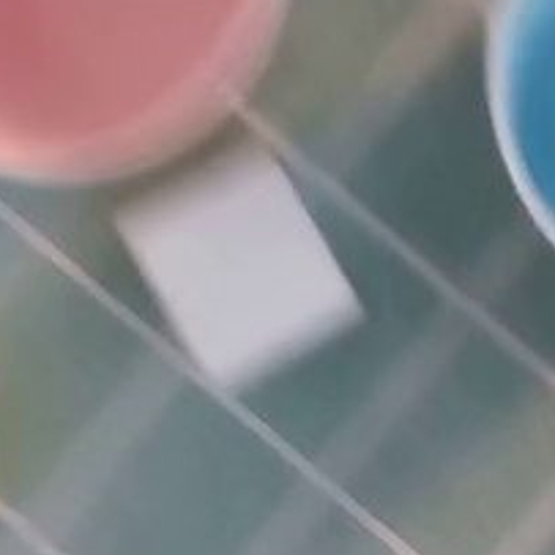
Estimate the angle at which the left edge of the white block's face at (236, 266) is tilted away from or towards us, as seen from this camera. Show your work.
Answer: Normal (right, down, forward): x=-0.06, y=0.03, z=-1.00
Result: Away by 5°
